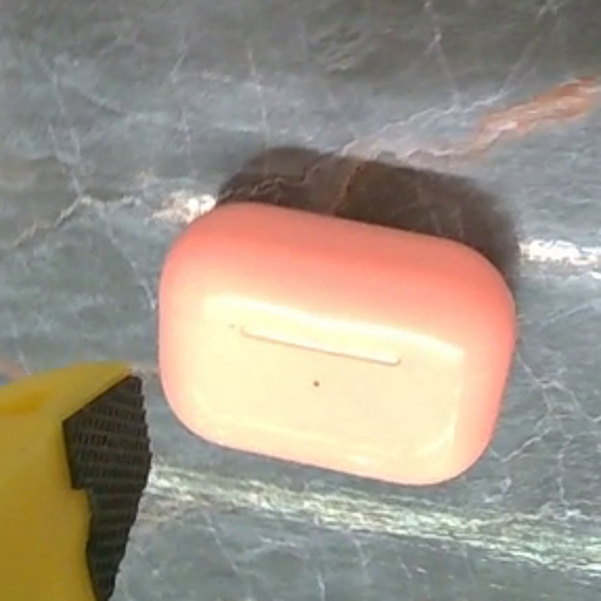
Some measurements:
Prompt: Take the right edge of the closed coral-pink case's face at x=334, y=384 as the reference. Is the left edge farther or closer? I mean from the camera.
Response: farther

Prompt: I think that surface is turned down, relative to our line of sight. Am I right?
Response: yes

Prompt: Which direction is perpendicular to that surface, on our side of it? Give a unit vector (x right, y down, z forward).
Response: x=-0.28, y=0.53, z=-0.80

